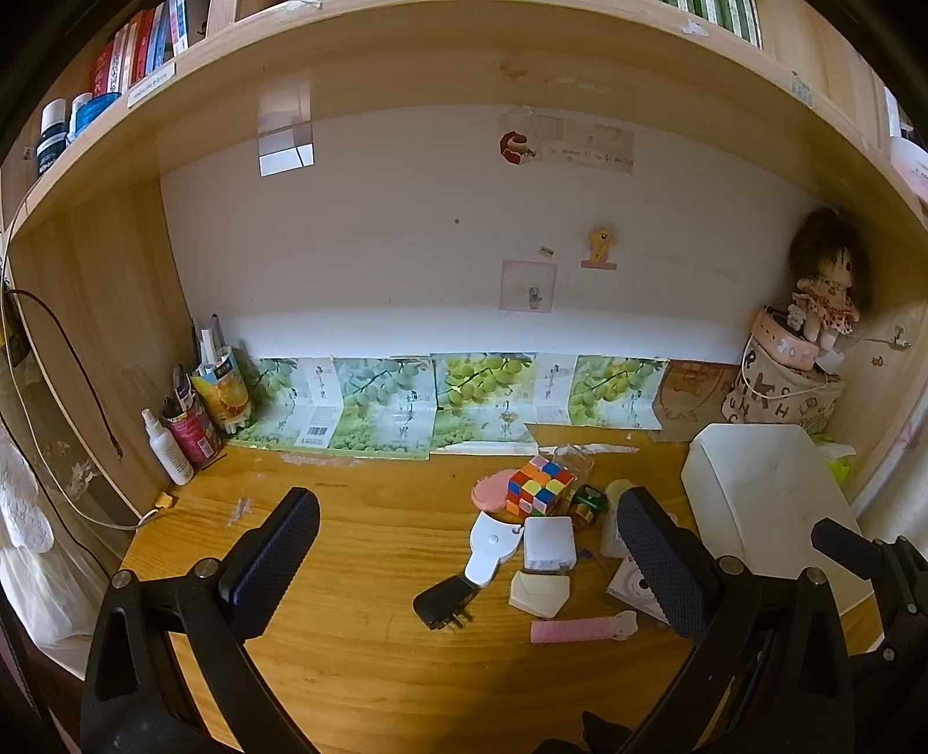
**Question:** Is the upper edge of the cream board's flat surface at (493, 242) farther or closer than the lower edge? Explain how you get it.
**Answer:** Normal (right, down, forward): x=-0.03, y=0.56, z=-0.83
Result: closer

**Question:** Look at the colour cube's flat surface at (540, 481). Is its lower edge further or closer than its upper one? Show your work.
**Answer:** Normal (right, down, forward): x=-0.02, y=-0.82, z=-0.57
Result: closer

